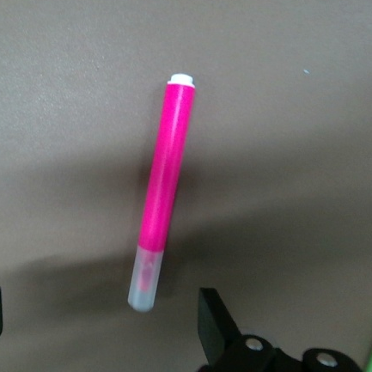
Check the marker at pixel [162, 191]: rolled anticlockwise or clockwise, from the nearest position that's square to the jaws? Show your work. Ends: lower [139, 311]; upper [183, 74]
Axis, upper to lower (right, down, forward): x=-0.19, y=0.96, z=0.19
Fingers: x=-0.18, y=-0.14, z=0.97
Result: Clockwise.
